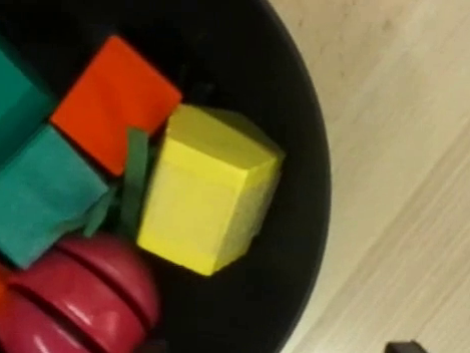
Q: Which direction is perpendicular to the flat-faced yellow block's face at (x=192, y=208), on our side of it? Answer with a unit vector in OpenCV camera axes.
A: [-0.16, 0.29, -0.94]
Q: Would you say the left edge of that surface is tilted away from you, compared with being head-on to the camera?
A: yep
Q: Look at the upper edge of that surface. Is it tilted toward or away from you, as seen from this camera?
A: toward me
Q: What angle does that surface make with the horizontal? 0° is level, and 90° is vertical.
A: 21°
